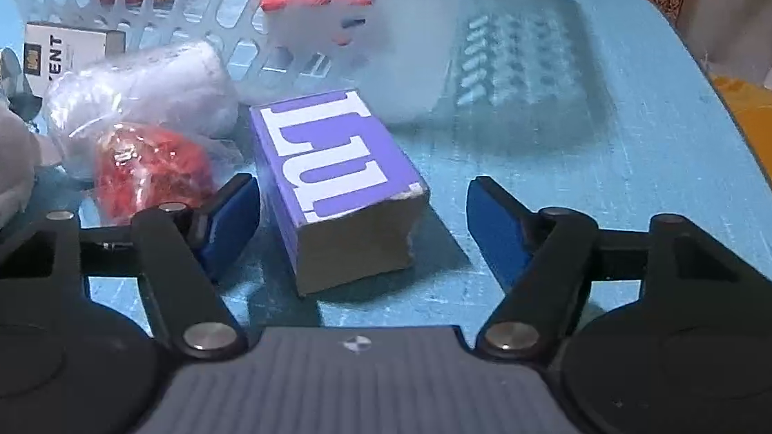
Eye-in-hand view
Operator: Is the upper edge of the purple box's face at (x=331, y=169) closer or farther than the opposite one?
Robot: Farther
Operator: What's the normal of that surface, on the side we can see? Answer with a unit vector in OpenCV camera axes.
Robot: x=0.00, y=-0.64, z=-0.77
